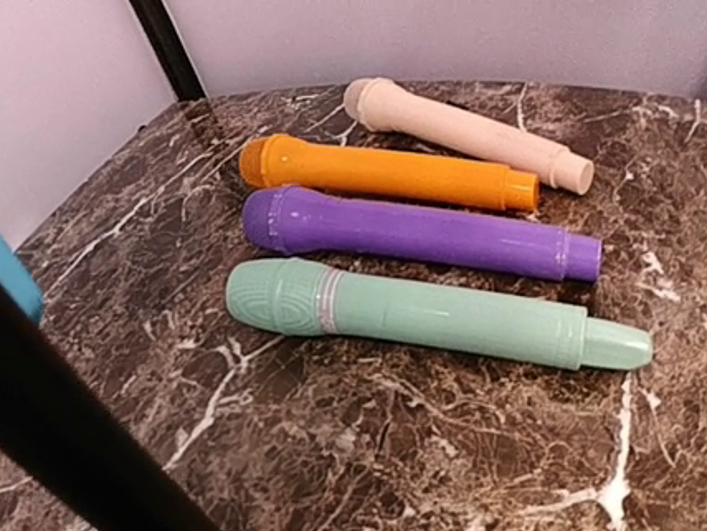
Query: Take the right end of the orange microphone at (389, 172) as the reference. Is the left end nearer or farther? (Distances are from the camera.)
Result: Farther.
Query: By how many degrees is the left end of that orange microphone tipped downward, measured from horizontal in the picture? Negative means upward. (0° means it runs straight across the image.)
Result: -7
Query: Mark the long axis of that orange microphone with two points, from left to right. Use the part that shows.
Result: (240, 159) and (537, 197)
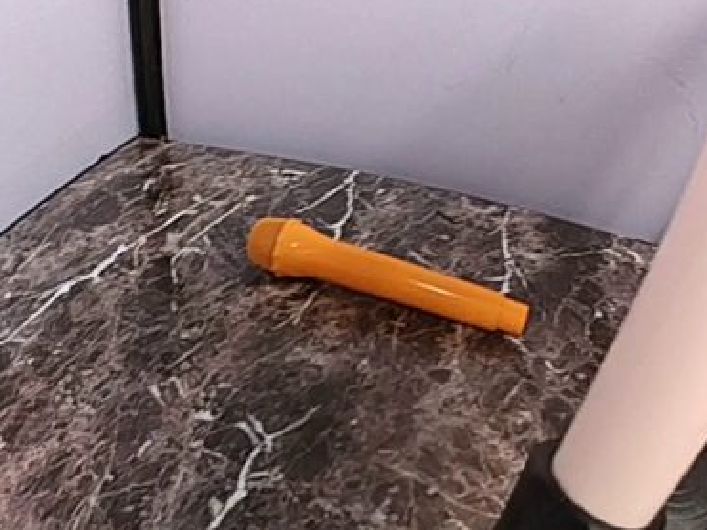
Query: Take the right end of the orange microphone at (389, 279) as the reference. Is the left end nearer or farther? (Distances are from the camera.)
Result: Farther.
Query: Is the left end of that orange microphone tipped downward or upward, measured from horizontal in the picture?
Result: Up.
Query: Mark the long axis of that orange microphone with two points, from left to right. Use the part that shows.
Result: (249, 238) and (527, 323)
